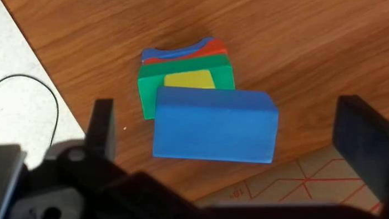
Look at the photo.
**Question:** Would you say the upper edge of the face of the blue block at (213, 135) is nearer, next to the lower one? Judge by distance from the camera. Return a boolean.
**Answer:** true

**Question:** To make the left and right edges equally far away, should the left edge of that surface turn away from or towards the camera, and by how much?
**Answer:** turn it 1 deg towards the camera

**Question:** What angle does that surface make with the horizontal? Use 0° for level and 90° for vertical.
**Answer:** 7 deg

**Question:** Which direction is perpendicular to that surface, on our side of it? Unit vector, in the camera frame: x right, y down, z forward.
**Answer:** (-0.06, 0.46, -0.88)

